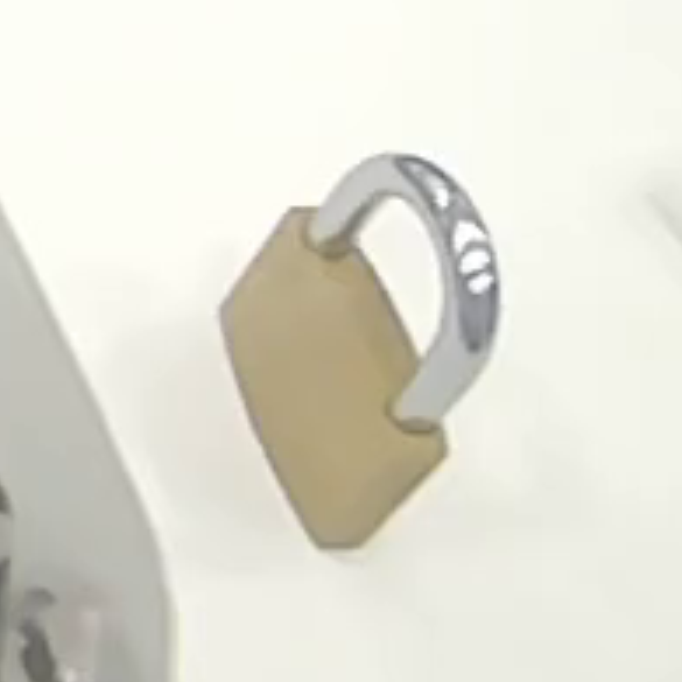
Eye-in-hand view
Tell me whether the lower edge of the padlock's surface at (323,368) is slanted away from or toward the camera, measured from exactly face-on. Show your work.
Normal (right, down, forward): [-0.81, 0.11, -0.57]
Result: away
